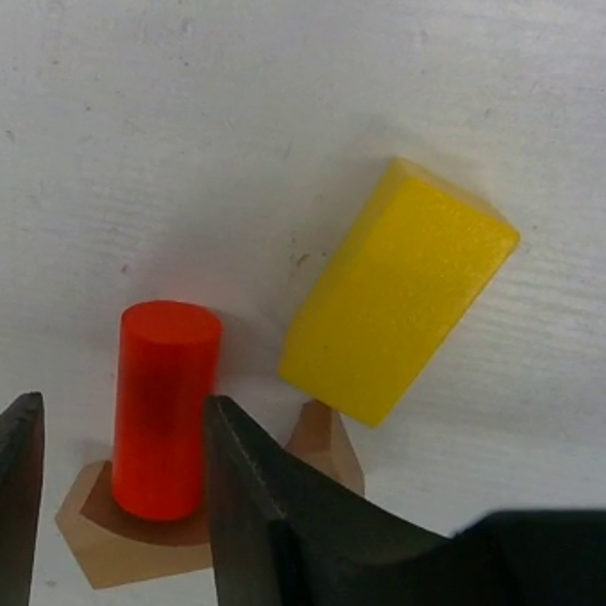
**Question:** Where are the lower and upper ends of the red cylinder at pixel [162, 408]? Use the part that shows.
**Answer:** [150, 520] and [173, 301]

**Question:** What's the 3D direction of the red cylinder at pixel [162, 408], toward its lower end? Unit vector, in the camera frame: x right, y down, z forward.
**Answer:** (-0.16, 0.93, 0.33)

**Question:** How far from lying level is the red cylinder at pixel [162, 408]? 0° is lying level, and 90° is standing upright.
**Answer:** 2°

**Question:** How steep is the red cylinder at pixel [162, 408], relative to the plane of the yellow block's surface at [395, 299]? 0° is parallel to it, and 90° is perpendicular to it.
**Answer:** 2°

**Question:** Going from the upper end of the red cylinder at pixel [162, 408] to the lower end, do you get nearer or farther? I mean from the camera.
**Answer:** Farther

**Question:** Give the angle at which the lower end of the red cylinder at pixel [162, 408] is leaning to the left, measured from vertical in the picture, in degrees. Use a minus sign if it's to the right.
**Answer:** 6

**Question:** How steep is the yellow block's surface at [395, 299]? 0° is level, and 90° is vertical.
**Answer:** 2°

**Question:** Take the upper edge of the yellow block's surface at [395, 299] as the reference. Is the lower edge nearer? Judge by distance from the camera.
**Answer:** No

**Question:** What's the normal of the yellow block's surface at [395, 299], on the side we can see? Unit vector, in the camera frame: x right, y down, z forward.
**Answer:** (-0.06, 0.35, -0.93)

